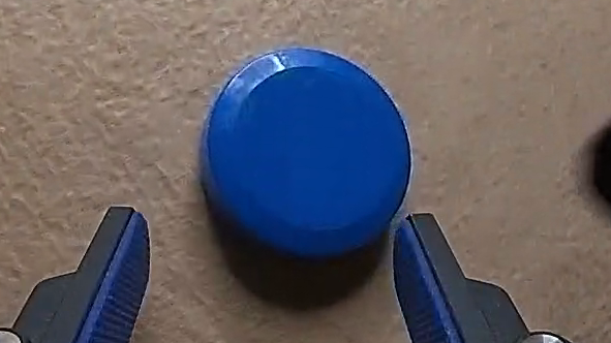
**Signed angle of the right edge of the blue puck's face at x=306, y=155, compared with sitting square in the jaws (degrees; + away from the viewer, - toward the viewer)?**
13

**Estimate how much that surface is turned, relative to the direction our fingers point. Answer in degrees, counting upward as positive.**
37

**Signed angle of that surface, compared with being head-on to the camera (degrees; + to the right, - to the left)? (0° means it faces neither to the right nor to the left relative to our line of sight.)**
17

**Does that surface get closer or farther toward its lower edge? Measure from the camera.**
closer

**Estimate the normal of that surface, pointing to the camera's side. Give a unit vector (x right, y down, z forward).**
x=0.29, y=-0.20, z=-0.94

